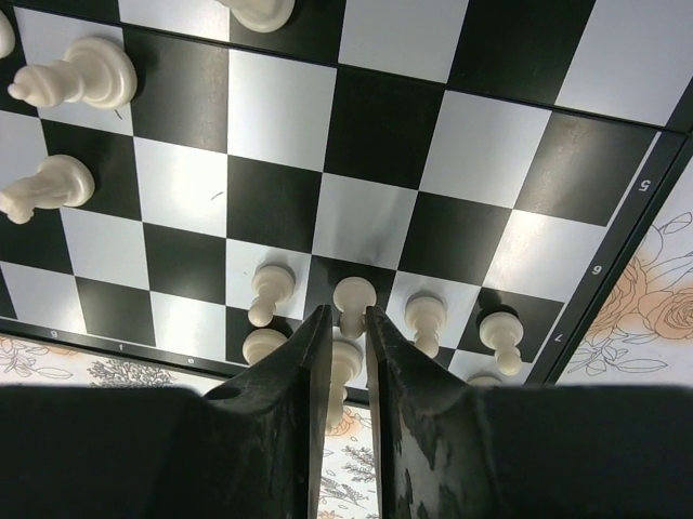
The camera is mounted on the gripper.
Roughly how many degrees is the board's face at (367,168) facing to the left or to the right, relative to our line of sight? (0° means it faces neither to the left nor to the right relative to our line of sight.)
4 deg to the left
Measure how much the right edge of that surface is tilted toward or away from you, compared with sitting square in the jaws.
5 deg toward me
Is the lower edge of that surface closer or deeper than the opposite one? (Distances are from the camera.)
deeper
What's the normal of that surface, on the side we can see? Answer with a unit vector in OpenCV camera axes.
[-0.10, 0.51, -0.85]
